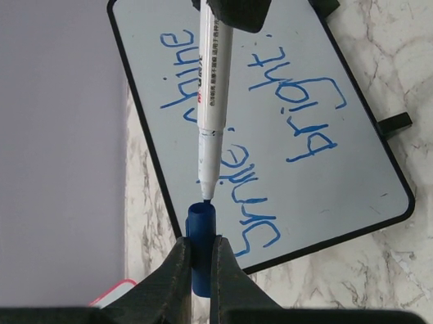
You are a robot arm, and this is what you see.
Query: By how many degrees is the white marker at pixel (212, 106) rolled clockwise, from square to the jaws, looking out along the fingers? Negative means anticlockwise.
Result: 4
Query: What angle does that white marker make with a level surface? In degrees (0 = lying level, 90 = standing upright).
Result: 17 degrees
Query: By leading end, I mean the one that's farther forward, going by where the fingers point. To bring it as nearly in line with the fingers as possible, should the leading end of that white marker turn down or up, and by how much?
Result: turn it 74 degrees down
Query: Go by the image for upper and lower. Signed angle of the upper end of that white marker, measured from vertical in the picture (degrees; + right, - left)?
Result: 4
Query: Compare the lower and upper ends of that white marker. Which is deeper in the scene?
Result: lower
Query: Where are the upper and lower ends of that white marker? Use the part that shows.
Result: (219, 1) and (206, 200)
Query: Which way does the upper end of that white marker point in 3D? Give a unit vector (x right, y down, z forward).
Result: (0.07, -0.88, -0.47)
